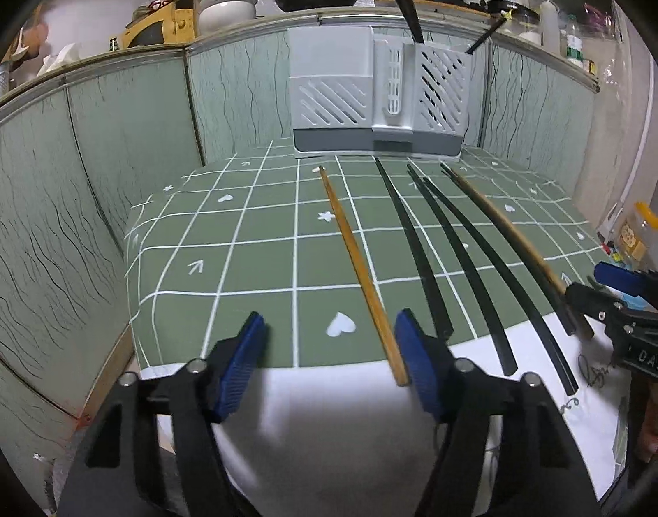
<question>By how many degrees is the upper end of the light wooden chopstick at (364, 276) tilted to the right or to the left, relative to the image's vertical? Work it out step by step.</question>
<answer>Ends: upper (320, 166); lower (403, 387)
Result: 21 degrees left</answer>
